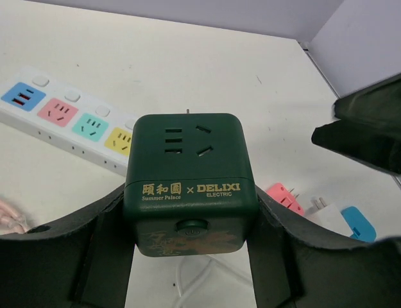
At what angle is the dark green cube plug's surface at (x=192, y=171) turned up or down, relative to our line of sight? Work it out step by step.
Normal (right, down, forward): x=0.01, y=-0.62, z=-0.79
Result: 34° up

